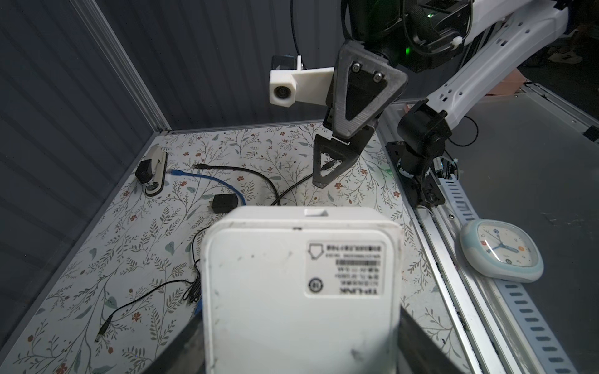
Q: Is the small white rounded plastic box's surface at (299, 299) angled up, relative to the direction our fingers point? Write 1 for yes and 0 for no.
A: 1
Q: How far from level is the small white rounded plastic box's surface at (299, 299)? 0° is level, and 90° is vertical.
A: 47°.
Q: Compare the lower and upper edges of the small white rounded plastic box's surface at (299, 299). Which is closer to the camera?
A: The upper edge.
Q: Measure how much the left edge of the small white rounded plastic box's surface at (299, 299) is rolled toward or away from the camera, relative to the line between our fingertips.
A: 1° away from the camera.
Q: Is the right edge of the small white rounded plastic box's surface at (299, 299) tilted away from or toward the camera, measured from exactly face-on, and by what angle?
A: 0°.
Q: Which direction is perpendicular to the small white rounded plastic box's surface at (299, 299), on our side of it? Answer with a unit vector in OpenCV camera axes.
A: x=0.00, y=0.10, z=-1.00
